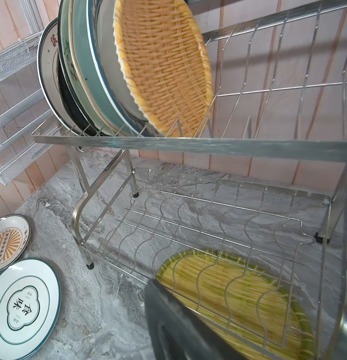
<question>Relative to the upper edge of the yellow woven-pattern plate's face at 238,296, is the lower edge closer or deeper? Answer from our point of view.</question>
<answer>Closer.</answer>
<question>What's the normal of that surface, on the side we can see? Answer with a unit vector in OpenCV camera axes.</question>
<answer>x=-0.14, y=-0.69, z=-0.71</answer>
